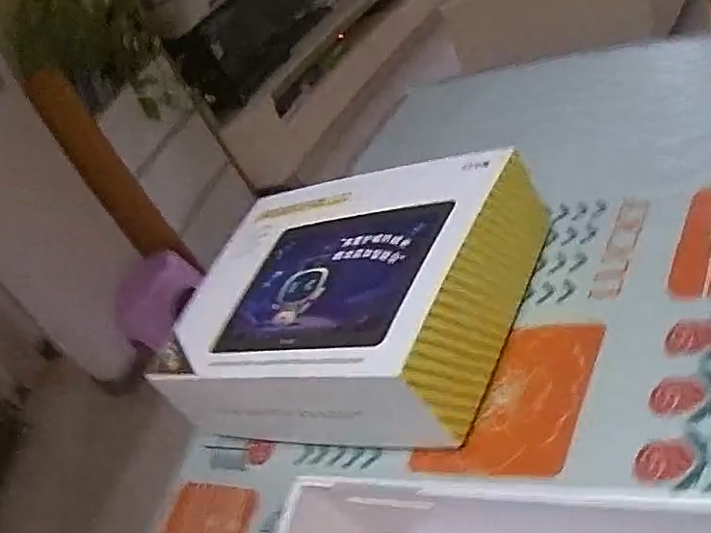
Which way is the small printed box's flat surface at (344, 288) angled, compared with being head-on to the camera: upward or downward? up
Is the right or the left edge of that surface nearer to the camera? right
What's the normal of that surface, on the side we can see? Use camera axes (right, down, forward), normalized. x=-0.53, y=-0.69, z=-0.50
